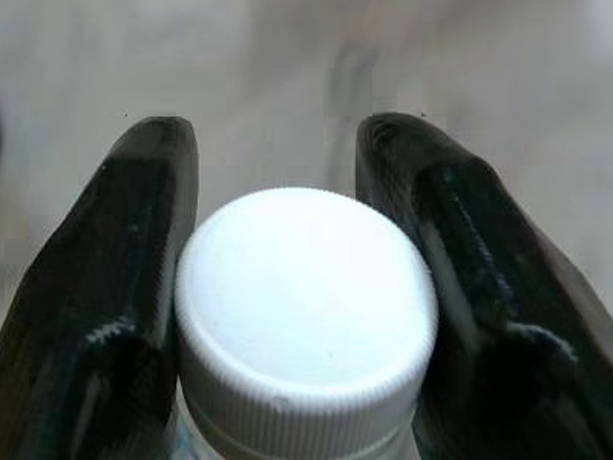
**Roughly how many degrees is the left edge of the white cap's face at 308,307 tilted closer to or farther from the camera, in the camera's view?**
2 degrees closer

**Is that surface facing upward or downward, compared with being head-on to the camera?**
up

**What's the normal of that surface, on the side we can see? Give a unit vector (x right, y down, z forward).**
x=0.03, y=-0.59, z=-0.80

